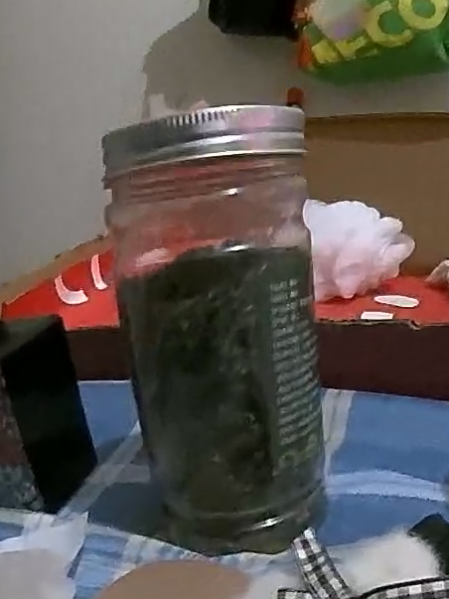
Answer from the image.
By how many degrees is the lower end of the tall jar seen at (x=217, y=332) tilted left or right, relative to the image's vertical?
Right by 7°.
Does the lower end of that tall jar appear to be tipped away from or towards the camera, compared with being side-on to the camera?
Away from the camera.
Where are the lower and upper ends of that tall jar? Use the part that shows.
(x=251, y=556) and (x=200, y=110)
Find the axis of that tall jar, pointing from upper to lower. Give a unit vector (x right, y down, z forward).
x=0.12, y=0.98, z=0.18
